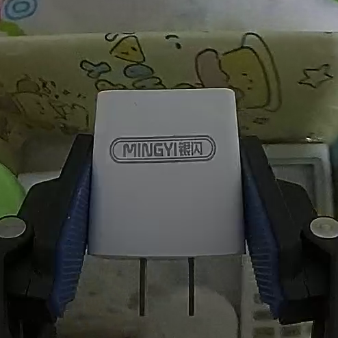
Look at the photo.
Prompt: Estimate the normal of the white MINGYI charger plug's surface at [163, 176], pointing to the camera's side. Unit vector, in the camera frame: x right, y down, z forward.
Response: x=-0.03, y=-0.24, z=-0.97

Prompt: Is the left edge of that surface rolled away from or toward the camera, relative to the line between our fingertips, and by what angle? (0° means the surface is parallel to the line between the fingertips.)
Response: Away from the camera by 2°

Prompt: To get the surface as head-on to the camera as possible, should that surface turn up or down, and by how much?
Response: Turn it down by 13°

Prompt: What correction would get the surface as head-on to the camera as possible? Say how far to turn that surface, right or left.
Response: Turn it right by 2°

